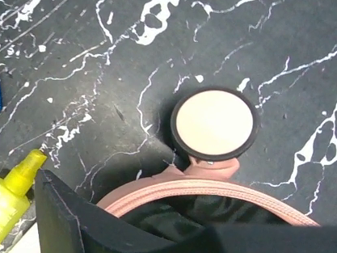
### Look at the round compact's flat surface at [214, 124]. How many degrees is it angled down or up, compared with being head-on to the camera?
10° up

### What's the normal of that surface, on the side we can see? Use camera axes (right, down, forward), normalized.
[-0.04, -0.17, -0.98]

